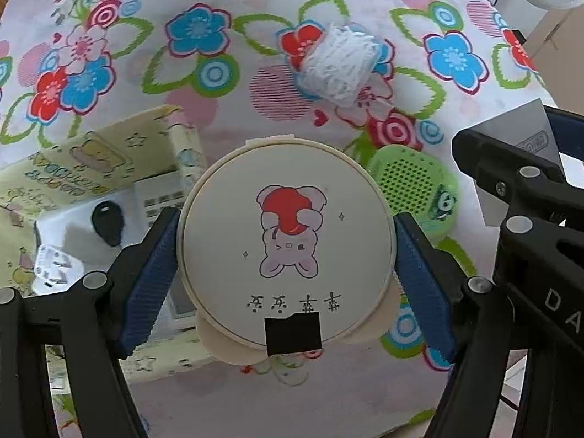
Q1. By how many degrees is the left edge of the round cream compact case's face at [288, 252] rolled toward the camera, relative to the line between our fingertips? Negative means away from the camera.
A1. 2

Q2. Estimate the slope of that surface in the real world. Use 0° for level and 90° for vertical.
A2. 3°.

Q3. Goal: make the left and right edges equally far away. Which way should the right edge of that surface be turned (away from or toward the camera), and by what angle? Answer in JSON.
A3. {"turn": "toward", "degrees": 3}

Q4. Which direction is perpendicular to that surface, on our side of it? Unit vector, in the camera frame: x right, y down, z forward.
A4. (0.07, -0.11, -0.99)

